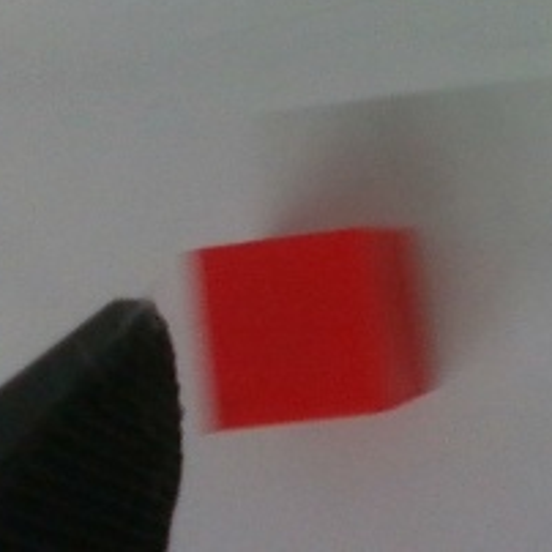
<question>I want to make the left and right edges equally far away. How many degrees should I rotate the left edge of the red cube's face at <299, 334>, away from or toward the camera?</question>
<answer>turn it toward the camera by 16 degrees</answer>
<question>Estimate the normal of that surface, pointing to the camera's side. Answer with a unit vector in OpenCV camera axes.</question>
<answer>(-0.29, -0.01, -0.96)</answer>
